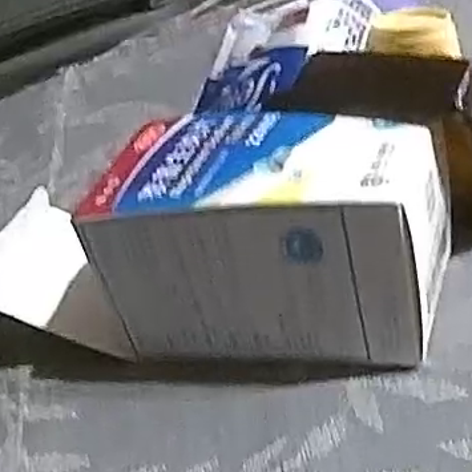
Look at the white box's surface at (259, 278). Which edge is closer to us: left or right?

the right edge

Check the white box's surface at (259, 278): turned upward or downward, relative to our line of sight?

downward

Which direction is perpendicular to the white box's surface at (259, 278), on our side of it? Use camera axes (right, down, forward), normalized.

(-0.29, 0.56, -0.77)

